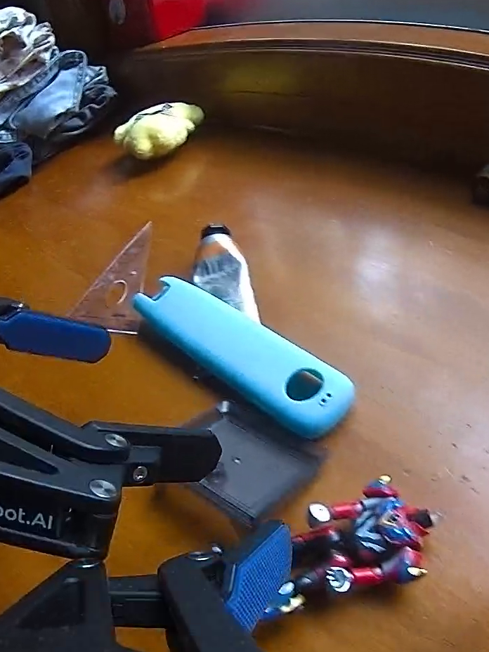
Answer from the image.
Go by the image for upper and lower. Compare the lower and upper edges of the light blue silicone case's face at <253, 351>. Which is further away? The upper edge.
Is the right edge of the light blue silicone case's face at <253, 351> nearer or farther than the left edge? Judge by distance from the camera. Nearer.
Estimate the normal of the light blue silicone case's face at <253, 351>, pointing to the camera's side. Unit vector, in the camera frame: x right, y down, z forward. x=-0.30, y=-0.63, z=-0.72
